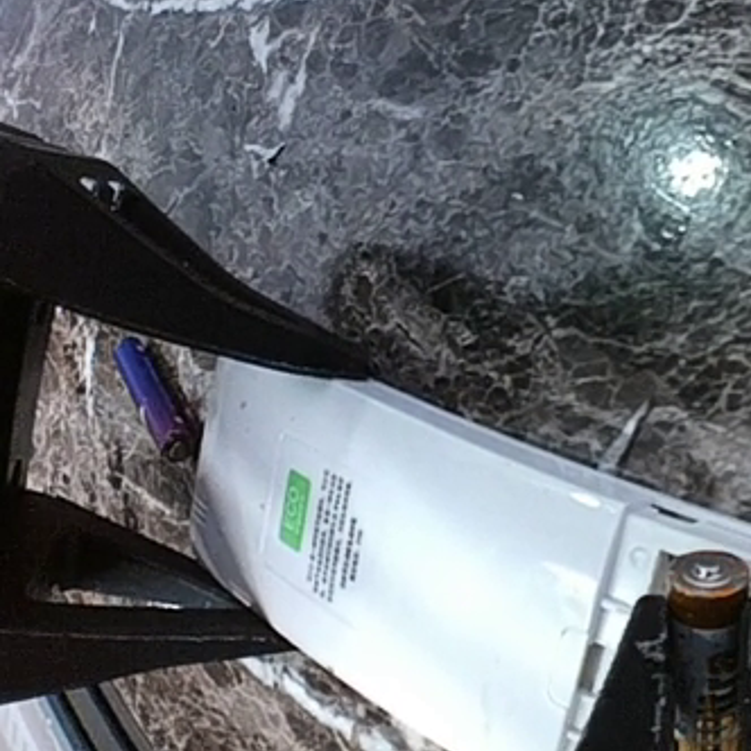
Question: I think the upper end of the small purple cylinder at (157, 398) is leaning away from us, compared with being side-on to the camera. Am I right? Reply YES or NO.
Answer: YES

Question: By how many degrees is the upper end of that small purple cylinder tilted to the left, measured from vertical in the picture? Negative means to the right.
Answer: 29

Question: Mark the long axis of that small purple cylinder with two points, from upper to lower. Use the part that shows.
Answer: (124, 337) and (191, 459)

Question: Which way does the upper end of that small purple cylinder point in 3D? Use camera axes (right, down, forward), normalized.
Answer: (-0.56, -0.63, 0.54)

